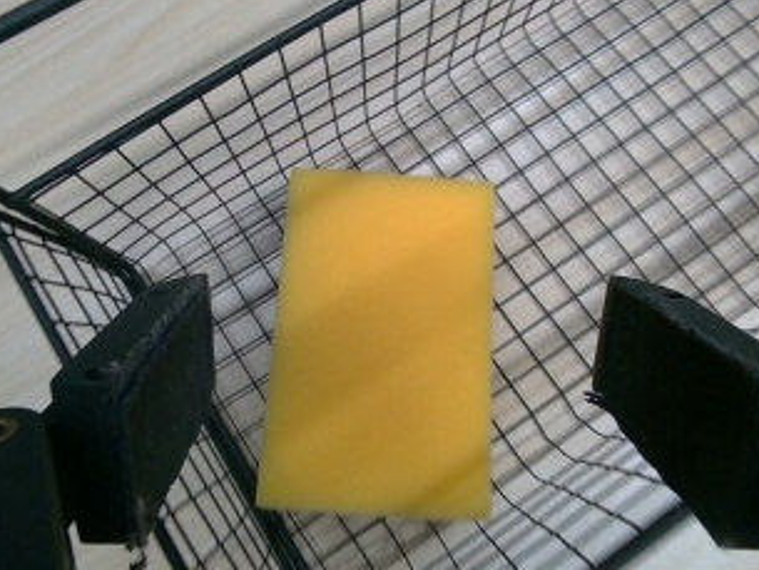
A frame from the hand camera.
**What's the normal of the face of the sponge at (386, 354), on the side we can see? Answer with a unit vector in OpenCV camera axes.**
[0.03, -0.20, -0.98]

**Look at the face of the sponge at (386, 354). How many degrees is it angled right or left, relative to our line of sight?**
2 degrees right

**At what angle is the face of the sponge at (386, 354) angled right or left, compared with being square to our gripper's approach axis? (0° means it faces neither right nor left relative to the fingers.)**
1 degree left

